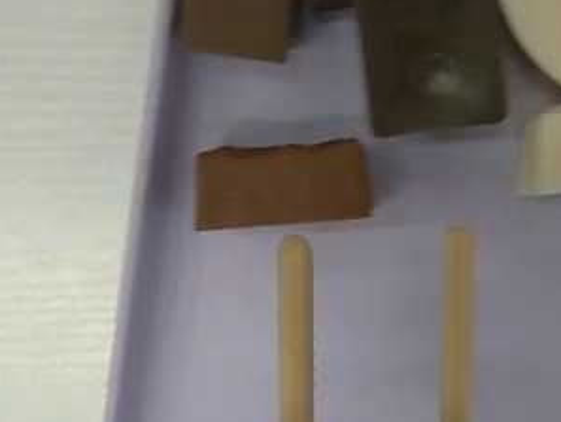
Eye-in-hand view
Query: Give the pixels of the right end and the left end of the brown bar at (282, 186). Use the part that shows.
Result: (371, 182) and (191, 190)
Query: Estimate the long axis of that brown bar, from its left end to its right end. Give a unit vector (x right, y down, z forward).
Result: x=0.99, y=-0.06, z=-0.12
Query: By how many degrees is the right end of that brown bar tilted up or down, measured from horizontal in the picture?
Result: up by 3 deg
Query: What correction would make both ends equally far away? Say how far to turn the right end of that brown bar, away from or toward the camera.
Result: turn it away from the camera by 7 deg
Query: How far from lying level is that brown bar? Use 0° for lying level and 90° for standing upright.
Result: 1 deg
